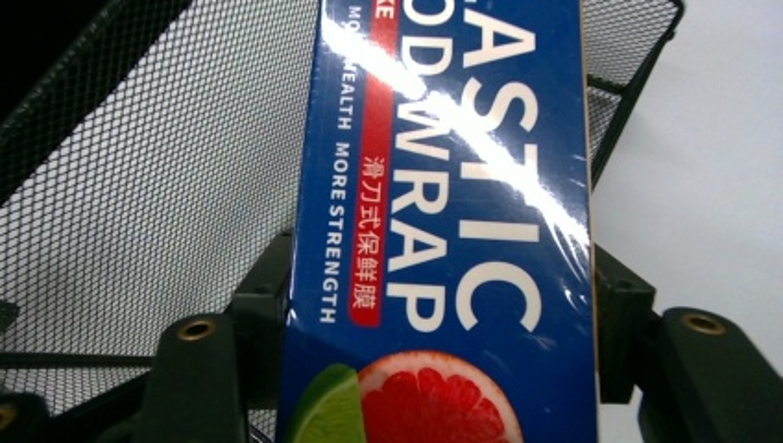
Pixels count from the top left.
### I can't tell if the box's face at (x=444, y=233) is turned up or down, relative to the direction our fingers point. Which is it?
Up.

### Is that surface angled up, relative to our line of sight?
Yep.

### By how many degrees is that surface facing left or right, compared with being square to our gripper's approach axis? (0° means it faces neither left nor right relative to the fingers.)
0 degrees.

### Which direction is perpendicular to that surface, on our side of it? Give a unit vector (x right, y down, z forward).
(0.01, -0.19, -0.98)

